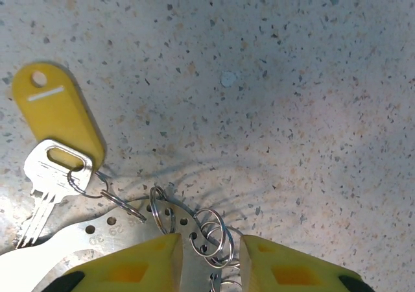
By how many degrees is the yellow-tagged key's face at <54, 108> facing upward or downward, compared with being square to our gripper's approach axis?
16° up
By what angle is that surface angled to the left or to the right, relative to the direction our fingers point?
17° right
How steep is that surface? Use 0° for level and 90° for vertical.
2°
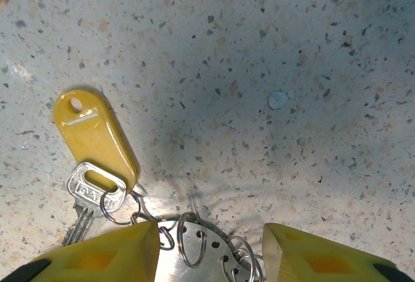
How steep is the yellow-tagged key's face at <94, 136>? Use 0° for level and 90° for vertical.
1°
